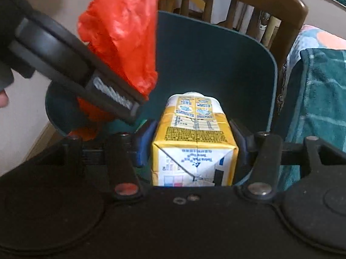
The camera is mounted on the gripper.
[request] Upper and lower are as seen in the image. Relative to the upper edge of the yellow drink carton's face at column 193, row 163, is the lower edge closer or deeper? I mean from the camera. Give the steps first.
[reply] Normal (right, down, forward): x=-0.07, y=0.41, z=-0.91
Result: deeper
